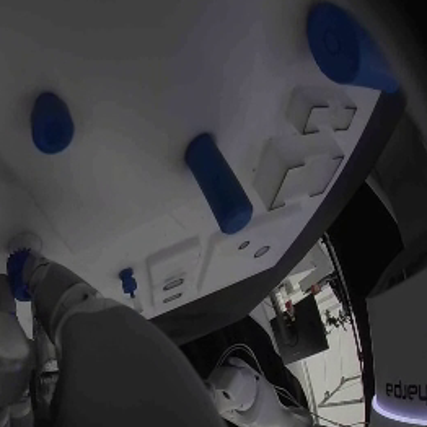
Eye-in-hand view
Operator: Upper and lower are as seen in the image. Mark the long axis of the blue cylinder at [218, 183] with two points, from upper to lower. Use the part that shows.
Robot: [191, 140] and [242, 229]
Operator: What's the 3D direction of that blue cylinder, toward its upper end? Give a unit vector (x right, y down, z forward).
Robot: [-0.48, -0.77, 0.41]
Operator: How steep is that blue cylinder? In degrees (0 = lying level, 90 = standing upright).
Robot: 88°.
